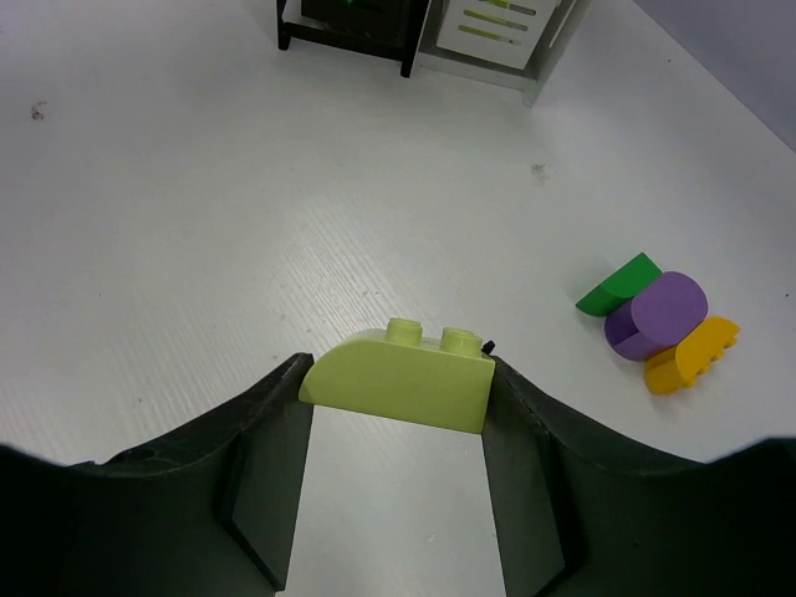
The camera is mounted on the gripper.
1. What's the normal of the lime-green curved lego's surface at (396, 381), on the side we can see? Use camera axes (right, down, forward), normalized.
[-0.03, 0.06, -1.00]
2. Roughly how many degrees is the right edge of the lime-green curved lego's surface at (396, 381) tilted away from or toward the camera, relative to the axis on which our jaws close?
1 degree toward
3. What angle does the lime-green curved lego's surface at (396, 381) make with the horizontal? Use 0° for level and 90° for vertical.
32 degrees
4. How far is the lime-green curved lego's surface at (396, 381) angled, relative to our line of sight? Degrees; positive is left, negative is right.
2
